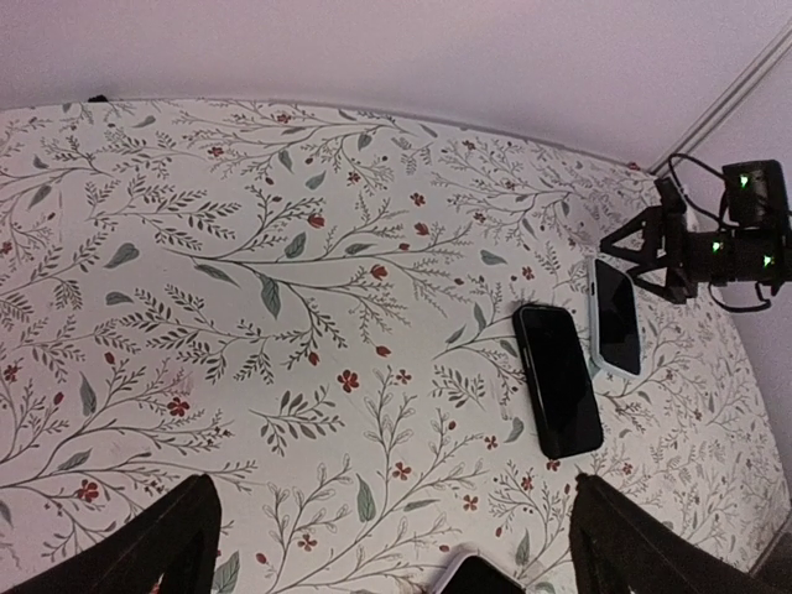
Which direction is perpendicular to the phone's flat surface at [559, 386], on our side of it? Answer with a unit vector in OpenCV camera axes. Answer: (0.33, -0.46, -0.83)
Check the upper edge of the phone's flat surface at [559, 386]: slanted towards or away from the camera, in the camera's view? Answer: away from the camera
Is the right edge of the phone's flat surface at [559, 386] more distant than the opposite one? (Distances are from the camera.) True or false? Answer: true
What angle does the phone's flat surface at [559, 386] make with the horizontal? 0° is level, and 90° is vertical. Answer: 1°
